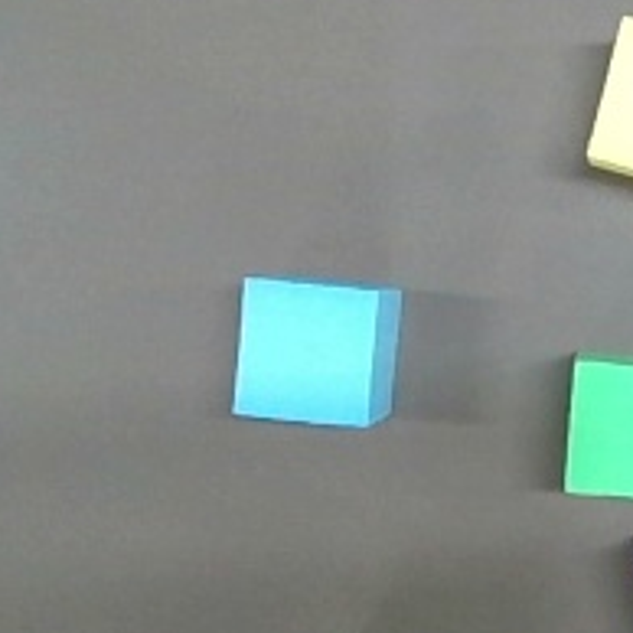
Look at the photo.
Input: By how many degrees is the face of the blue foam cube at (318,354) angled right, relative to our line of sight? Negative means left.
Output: -13
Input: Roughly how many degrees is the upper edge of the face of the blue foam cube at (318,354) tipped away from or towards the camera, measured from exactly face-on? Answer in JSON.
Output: {"direction": "towards", "degrees": 6}
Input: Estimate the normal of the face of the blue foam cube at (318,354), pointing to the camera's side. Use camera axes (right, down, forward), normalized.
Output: (-0.23, 0.08, -0.97)
